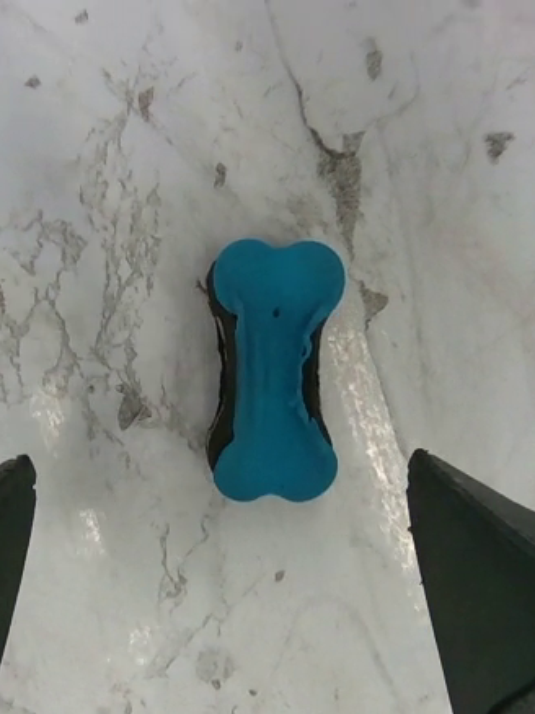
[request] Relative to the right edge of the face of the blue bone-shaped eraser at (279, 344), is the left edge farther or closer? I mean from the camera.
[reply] closer
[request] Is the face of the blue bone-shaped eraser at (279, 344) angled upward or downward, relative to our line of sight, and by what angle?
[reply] 1° upward
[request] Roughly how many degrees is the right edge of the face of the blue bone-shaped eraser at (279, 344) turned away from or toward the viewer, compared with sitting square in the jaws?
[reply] 5° away from the viewer
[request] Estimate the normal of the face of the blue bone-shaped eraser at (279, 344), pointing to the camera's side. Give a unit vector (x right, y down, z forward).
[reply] x=0.14, y=0.01, z=-0.99
